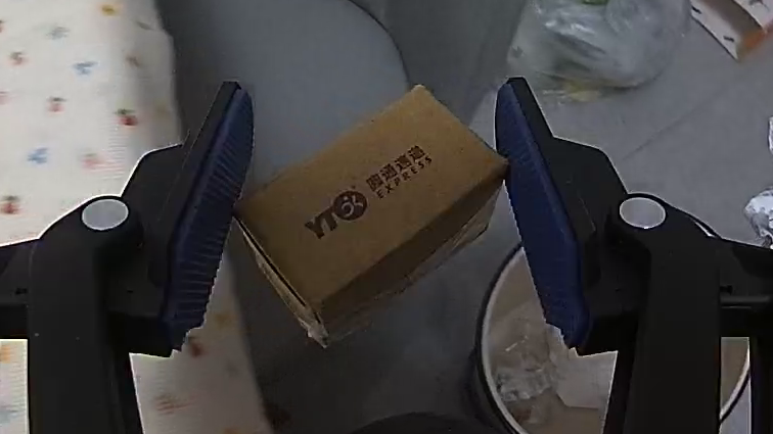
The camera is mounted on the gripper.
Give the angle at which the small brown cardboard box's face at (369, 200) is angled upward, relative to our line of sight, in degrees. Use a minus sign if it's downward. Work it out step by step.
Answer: Normal (right, down, forward): [0.03, -0.37, -0.93]
Result: 23
